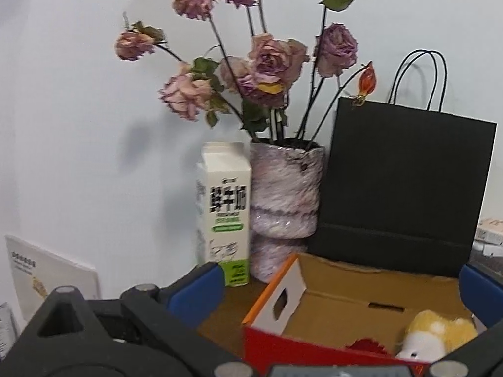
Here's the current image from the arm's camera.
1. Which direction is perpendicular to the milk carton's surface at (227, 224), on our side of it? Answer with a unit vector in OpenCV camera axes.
x=0.33, y=0.25, z=-0.91
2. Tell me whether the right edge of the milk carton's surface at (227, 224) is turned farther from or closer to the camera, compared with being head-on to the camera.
Farther
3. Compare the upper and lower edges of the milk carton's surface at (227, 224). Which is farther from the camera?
Lower
